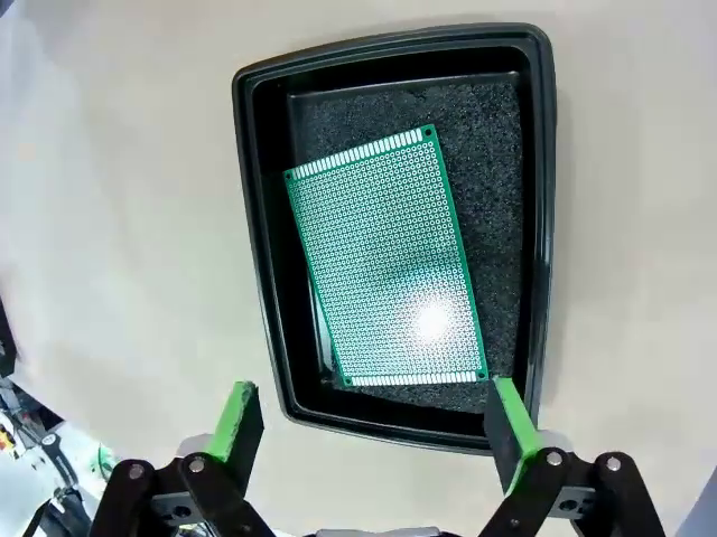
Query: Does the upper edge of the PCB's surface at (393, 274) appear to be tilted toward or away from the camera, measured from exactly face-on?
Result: Toward the camera
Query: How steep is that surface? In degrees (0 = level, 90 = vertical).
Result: 1 degree
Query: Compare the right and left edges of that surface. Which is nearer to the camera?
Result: The right edge
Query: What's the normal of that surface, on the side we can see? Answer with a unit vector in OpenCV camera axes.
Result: [-0.40, 0.27, -0.88]
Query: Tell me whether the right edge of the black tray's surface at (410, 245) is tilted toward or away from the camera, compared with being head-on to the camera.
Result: Toward the camera
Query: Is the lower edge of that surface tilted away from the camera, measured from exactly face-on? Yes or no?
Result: Yes
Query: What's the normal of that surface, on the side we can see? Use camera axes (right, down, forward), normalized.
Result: [-0.38, 0.26, -0.89]
